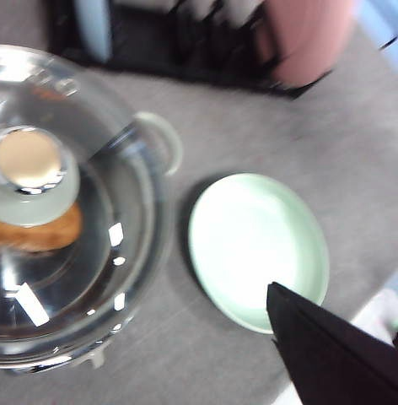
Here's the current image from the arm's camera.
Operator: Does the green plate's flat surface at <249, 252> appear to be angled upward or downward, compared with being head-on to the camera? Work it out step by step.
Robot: Normal (right, down, forward): [0.47, -0.32, -0.82]
Result: Up.
